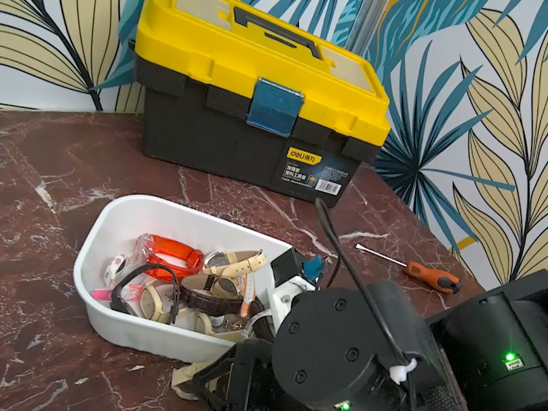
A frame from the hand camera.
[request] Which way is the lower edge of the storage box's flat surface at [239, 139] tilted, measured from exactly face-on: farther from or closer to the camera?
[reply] farther
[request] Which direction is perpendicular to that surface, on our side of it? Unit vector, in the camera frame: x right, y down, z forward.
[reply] [0.05, 0.71, -0.70]
